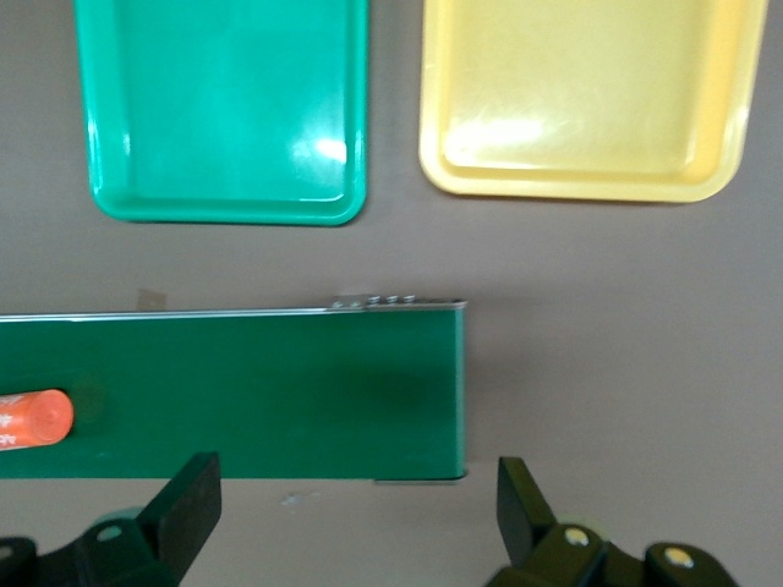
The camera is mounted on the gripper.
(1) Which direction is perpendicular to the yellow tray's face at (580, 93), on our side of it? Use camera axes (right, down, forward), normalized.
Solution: (-0.07, 0.18, -0.98)
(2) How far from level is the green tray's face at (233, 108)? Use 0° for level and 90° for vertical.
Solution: 0°
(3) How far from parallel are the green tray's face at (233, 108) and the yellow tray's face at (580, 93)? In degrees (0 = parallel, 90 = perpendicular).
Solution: 1°
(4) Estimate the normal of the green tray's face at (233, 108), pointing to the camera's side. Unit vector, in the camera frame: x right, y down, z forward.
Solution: (-0.07, 0.17, -0.98)
